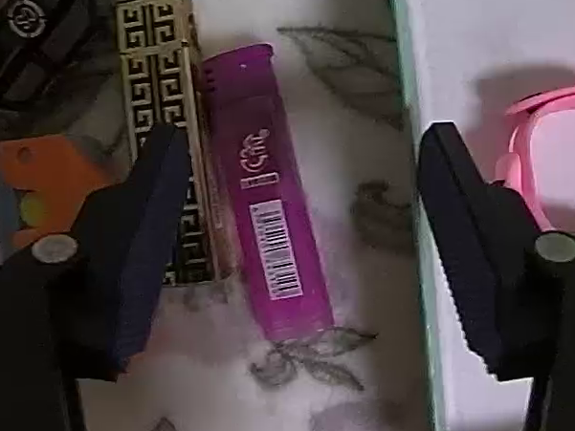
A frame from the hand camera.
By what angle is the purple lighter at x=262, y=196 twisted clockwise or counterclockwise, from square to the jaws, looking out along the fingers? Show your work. Ends: upper x=235, y=48; lower x=292, y=342
Axis, lower to upper (right, down, forward): [-0.19, -0.98, -0.05]
Fingers: [0.01, -0.60, 0.80]
Result: 14 degrees CCW
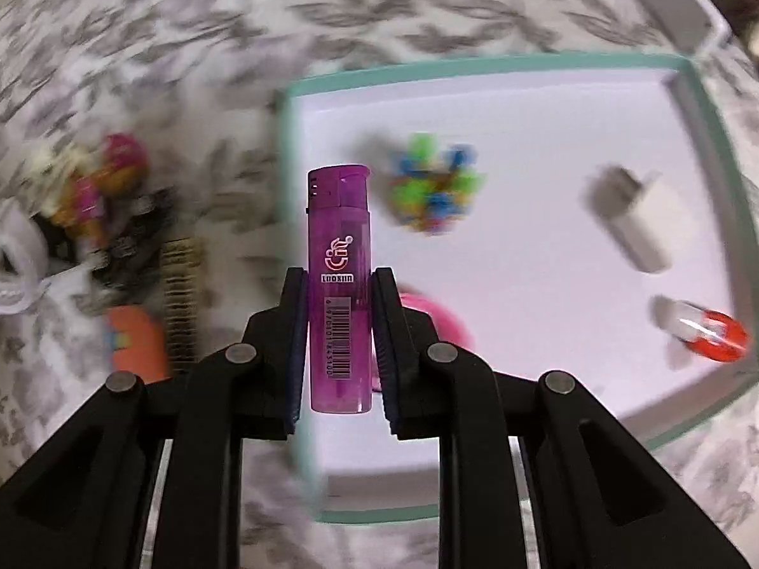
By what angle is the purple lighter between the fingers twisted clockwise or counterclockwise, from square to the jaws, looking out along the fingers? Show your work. Ends: upper x=334, y=165; lower x=343, y=413
Axis, lower to upper (right, down, forward): [-0.05, -1.00, 0.00]
Fingers: [-0.11, -0.50, 0.86]
Result: 2 degrees CCW
